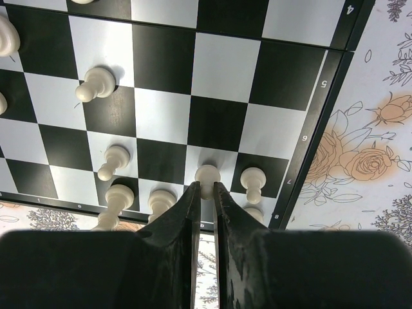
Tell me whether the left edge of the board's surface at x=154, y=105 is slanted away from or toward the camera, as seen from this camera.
Away from the camera.

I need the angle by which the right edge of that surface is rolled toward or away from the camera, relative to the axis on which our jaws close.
5 degrees toward the camera.

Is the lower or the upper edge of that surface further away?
The lower edge.

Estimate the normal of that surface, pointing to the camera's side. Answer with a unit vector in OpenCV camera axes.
[-0.10, 0.52, -0.85]

